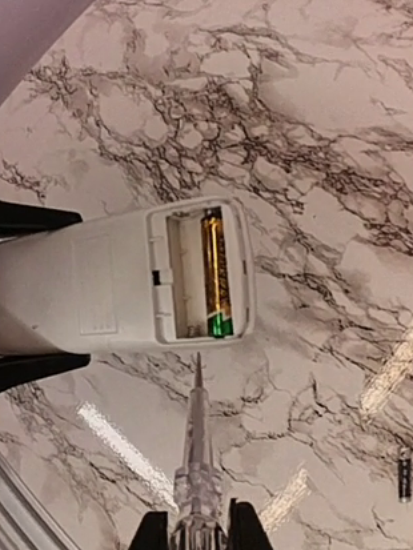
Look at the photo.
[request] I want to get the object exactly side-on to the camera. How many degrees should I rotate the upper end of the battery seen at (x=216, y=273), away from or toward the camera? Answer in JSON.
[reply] {"turn": "toward", "degrees": 5}
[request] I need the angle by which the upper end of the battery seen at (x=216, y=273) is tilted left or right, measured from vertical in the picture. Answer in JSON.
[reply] {"direction": "left", "degrees": 4}
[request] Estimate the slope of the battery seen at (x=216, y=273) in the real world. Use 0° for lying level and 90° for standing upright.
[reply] 13 degrees
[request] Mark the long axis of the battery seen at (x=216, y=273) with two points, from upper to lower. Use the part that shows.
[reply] (x=211, y=208) and (x=221, y=337)
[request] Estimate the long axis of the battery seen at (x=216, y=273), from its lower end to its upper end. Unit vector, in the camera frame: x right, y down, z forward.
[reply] x=-0.08, y=-0.99, z=0.08
